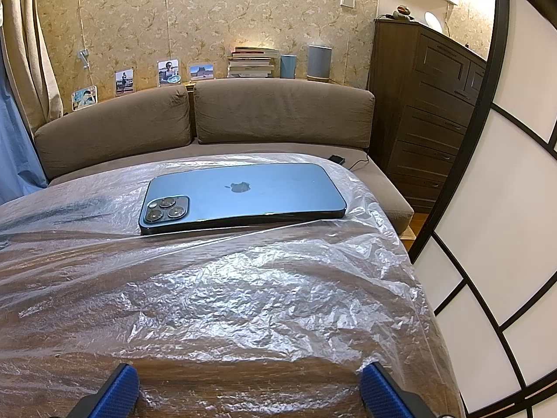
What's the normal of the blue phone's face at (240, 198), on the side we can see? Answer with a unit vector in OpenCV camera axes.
x=0.07, y=-0.79, z=-0.60
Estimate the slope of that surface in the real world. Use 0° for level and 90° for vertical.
0 deg
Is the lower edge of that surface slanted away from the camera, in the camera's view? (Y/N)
N
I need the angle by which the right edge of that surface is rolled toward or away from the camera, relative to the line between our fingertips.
0 deg
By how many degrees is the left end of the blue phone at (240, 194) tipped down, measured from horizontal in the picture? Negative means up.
5
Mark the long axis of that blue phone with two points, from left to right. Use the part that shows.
(137, 209) and (345, 191)
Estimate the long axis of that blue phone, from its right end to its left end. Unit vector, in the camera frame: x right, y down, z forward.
x=-0.98, y=0.07, z=-0.21
